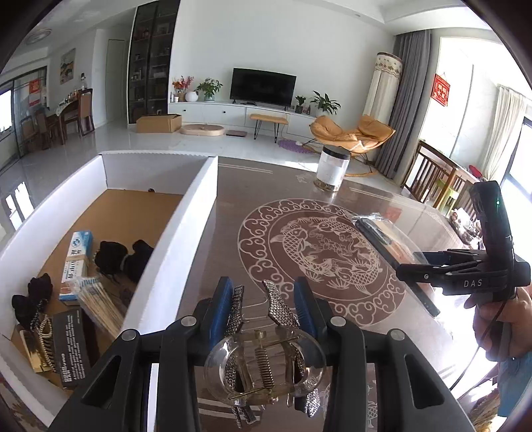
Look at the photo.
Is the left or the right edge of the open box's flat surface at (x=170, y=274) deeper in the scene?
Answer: Right
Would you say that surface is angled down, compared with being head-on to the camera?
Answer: Yes
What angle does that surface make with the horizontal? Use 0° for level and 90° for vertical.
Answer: 89 degrees
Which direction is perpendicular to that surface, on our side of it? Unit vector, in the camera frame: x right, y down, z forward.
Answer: (0.99, 0.13, 0.10)
